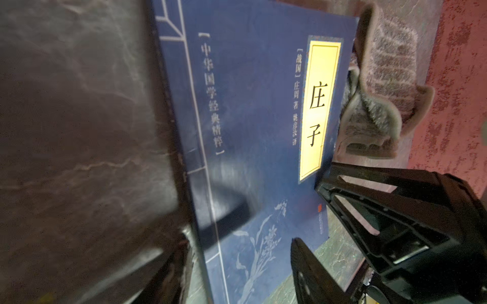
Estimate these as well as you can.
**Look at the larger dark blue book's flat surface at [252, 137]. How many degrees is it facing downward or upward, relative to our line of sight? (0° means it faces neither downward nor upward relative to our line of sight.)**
12 deg downward

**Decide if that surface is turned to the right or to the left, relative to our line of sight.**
To the right

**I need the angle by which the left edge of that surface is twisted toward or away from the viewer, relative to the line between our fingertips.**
35 deg toward the viewer

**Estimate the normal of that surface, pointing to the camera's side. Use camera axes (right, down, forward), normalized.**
[0.58, 0.23, -0.78]

